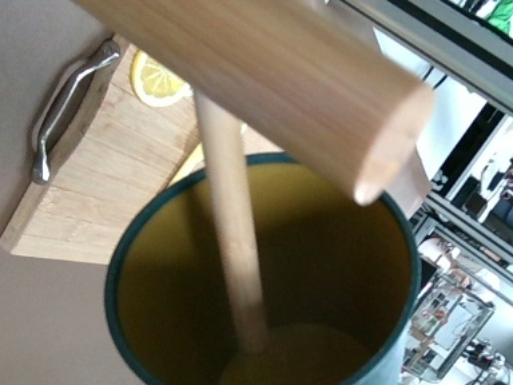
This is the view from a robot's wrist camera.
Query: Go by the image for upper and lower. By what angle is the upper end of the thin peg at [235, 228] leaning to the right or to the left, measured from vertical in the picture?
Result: to the left by 9 degrees
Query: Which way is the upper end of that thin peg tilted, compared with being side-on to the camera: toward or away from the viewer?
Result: toward the viewer
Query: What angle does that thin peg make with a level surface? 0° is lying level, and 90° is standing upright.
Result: 15 degrees
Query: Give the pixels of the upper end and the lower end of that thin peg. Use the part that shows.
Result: [214, 91] and [254, 352]
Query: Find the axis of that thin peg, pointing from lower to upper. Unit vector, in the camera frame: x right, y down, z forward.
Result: (-0.08, -0.84, -0.54)
